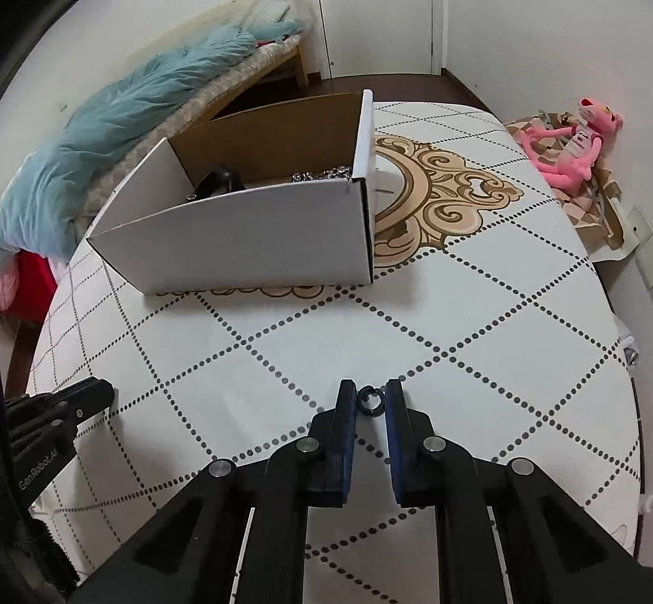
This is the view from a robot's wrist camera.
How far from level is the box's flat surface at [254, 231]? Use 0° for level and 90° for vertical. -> 89°
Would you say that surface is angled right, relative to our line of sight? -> no
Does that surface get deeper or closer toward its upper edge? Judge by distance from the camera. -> closer
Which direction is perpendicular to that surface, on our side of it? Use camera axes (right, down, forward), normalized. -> x=-0.09, y=0.87, z=-0.49
